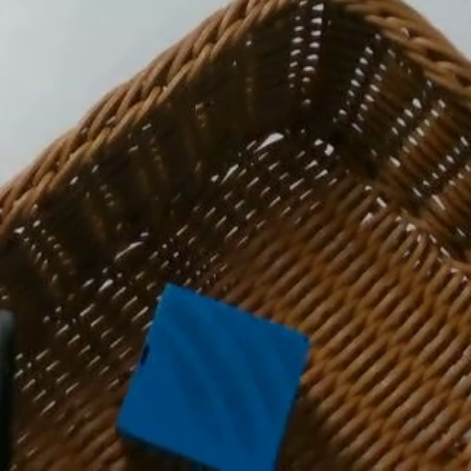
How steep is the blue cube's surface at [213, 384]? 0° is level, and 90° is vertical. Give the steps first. Normal (right, down, forward): (0.07, -0.36, -0.93)
Up: (0.11, -0.32, -0.94)
Result: 3 degrees
